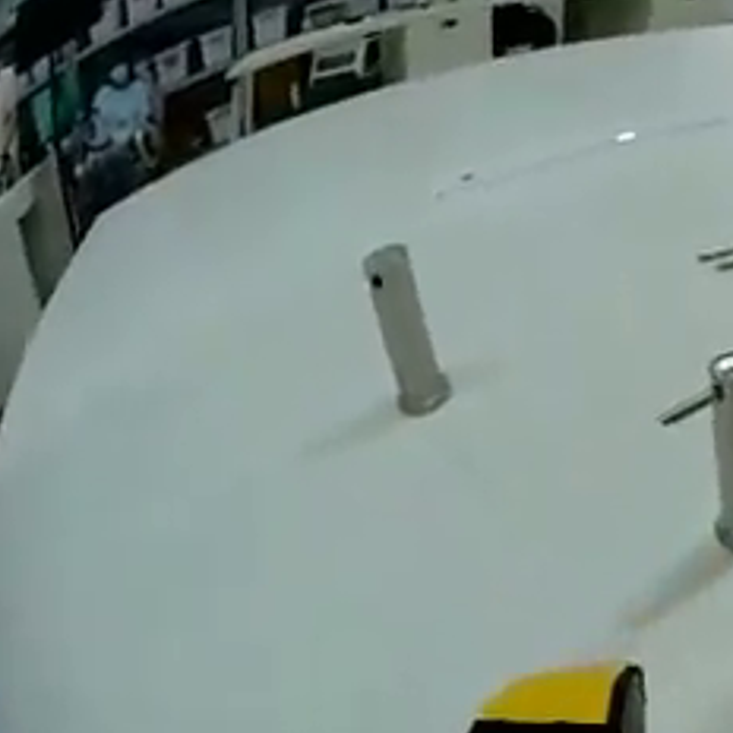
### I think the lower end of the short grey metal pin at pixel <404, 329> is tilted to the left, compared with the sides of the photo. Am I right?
No

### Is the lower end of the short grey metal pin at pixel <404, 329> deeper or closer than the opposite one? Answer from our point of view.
Deeper

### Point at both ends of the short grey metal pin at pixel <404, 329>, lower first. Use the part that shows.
<430, 410> and <383, 247>

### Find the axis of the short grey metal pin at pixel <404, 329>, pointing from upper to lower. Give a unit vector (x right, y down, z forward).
x=0.34, y=0.81, z=0.48

